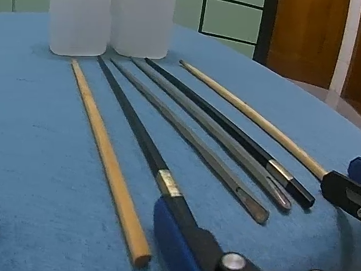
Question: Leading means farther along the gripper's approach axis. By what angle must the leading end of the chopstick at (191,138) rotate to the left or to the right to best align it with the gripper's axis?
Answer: turn it to the right by 13 degrees

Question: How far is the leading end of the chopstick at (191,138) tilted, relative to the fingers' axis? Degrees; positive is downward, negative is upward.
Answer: -15

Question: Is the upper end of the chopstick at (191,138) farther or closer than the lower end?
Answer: farther

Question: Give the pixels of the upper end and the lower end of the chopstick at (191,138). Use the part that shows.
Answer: (112,60) and (265,221)

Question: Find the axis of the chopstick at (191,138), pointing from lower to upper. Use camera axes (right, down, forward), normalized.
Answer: [-0.49, -0.51, 0.71]

